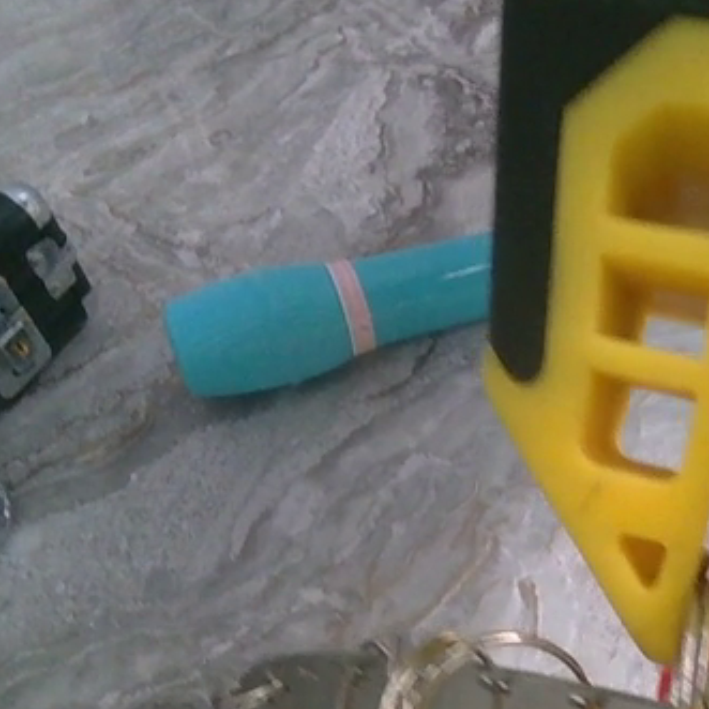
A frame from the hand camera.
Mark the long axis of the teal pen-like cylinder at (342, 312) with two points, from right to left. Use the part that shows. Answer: (498, 271) and (173, 356)
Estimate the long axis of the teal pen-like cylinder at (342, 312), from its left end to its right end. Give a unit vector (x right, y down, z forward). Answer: x=0.94, y=-0.28, z=0.17
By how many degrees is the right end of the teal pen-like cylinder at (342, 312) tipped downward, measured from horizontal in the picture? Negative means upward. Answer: -15
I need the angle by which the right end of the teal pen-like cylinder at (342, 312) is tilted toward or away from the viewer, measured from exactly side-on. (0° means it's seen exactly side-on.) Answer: Away by 10°
